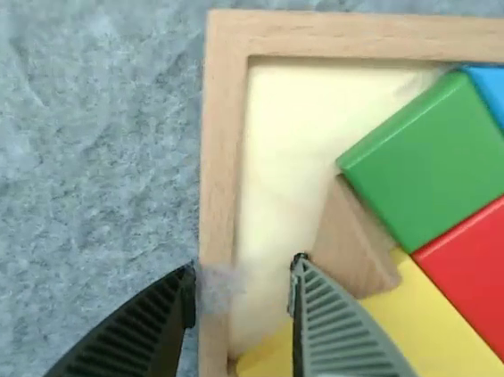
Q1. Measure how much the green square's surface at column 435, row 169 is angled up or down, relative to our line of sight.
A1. 20° down

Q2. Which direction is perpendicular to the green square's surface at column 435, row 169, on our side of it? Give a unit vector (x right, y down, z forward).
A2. (0.03, 0.35, -0.94)

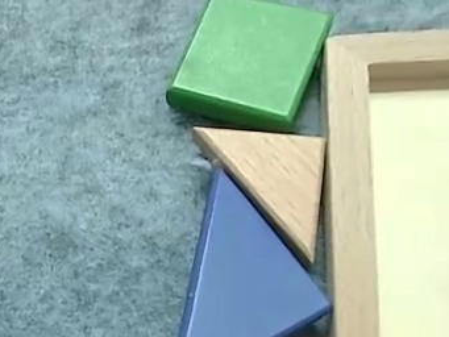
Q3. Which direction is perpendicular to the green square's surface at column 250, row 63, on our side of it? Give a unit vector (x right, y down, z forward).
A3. (0.02, -0.47, -0.88)

